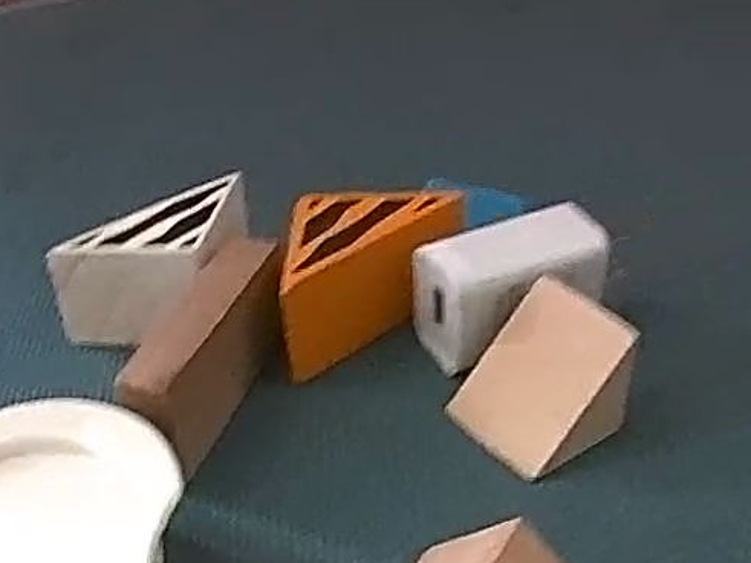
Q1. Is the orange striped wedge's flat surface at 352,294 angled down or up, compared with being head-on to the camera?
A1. down

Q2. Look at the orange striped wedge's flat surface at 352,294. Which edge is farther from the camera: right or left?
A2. right

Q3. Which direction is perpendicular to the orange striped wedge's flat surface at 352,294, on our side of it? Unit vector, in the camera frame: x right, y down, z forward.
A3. (0.68, 0.37, -0.63)

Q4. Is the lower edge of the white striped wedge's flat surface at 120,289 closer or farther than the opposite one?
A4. farther

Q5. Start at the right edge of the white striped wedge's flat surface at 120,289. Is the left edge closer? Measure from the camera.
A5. nope

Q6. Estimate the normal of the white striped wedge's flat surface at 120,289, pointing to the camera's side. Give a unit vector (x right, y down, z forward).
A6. (-0.19, 0.54, -0.82)

